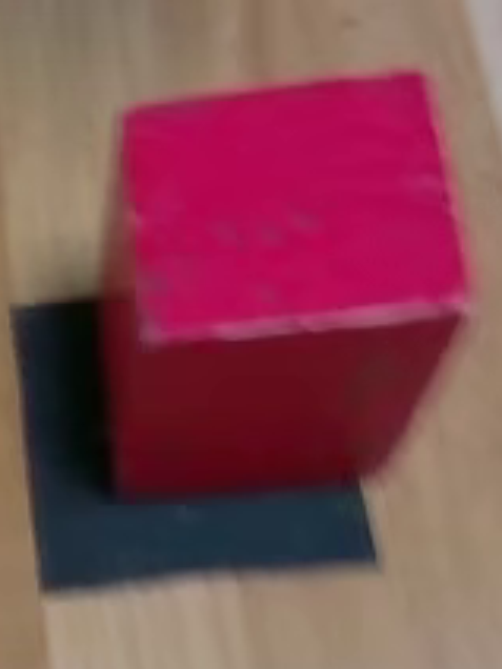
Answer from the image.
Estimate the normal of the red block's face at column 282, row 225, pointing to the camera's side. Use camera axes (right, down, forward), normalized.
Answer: (0.13, -0.57, -0.81)
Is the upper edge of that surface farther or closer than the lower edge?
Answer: farther
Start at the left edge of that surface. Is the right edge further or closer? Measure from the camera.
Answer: further
